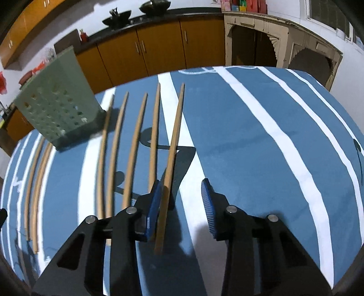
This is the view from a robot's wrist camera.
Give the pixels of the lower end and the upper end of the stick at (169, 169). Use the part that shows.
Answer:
(157, 254) and (184, 83)
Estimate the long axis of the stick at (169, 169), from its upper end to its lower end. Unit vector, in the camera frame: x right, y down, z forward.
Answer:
(-0.09, 0.80, -0.59)
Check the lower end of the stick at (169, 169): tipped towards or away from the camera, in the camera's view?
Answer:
towards the camera
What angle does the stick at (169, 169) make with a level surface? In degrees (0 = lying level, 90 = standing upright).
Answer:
1°
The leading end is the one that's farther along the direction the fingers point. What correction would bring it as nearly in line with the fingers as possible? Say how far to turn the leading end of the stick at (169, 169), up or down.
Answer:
turn it 39° down
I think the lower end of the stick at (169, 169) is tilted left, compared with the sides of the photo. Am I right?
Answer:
yes
